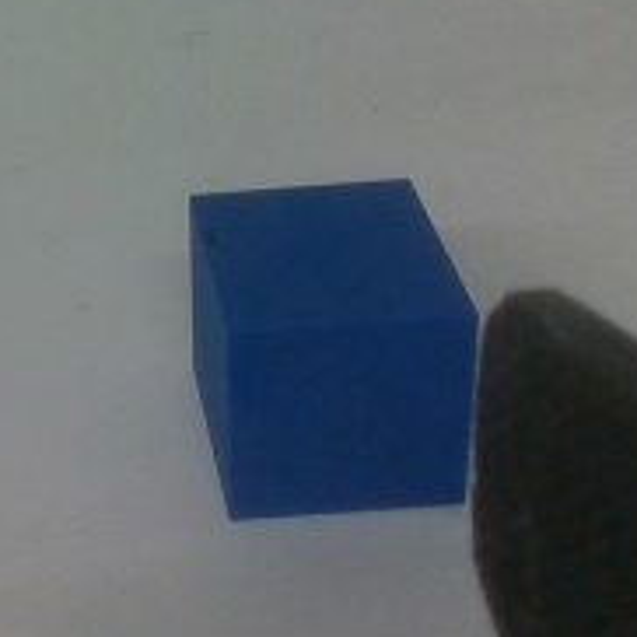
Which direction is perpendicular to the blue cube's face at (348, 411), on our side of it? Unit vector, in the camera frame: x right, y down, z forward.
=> (0.17, 0.62, -0.77)
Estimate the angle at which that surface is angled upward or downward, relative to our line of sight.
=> 42 degrees downward.
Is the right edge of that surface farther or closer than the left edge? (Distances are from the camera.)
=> Farther.
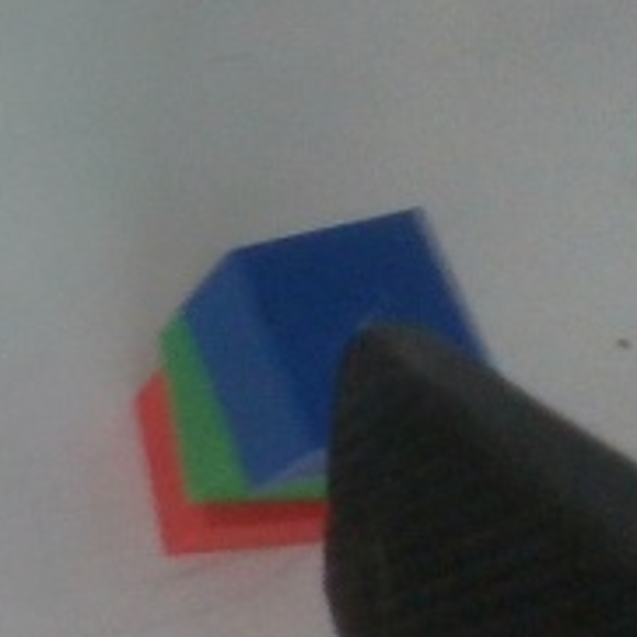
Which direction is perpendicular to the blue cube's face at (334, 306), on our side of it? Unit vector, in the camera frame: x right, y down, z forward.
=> (0.32, -0.41, -0.86)
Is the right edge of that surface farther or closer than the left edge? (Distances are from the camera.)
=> Farther.
